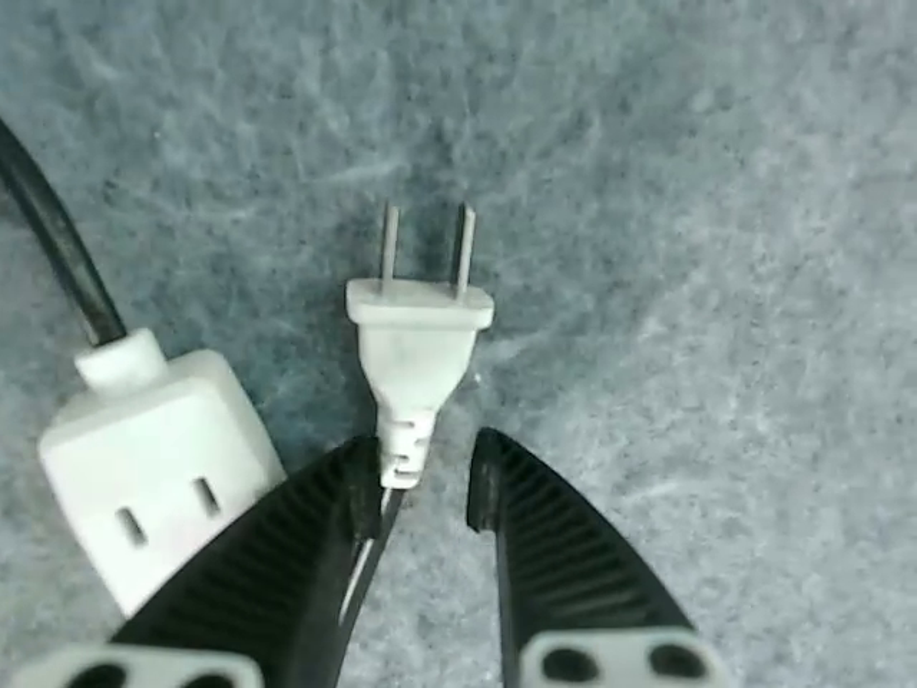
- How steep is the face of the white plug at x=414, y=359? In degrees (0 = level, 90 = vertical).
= 8 degrees
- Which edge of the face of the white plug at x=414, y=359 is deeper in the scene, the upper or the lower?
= Lower
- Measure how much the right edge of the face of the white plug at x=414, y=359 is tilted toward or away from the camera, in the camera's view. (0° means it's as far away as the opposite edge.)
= Away by 5 degrees
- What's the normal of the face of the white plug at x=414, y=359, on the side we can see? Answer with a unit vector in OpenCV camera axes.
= [0.15, 0.34, -0.93]
